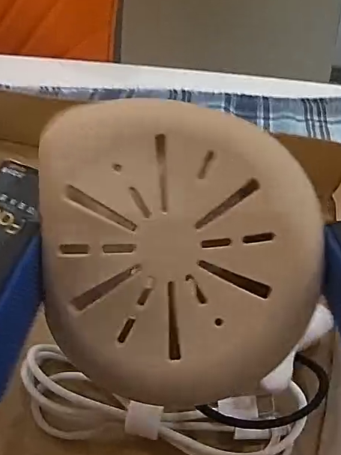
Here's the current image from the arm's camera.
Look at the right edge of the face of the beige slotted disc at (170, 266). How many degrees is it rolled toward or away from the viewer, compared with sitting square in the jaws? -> Toward by 3 degrees
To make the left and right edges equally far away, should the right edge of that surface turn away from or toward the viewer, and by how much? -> Turn it away from the viewer by 4 degrees
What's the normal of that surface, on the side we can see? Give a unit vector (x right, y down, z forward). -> x=-0.08, y=-0.05, z=-1.00
